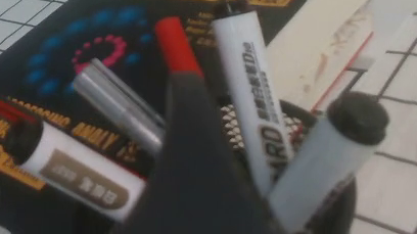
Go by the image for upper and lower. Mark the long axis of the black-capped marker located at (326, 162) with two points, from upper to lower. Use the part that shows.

(374, 99) and (279, 224)

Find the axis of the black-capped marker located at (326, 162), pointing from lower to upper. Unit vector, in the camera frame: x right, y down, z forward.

(0.36, -0.65, -0.67)

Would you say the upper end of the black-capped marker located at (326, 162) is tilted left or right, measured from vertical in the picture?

Right

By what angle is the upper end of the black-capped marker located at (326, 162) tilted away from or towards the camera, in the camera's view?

Towards the camera by 40 degrees

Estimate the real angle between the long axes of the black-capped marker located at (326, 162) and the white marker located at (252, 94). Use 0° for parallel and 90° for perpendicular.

53 degrees

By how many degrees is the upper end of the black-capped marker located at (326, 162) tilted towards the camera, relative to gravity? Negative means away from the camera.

8

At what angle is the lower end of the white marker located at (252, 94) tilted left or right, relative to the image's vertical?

Right by 16 degrees

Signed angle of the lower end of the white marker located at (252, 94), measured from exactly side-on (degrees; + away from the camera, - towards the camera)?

4

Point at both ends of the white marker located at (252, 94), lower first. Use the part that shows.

(280, 193) and (227, 1)

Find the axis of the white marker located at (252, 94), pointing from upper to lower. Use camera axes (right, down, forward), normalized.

(0.23, 0.97, 0.09)

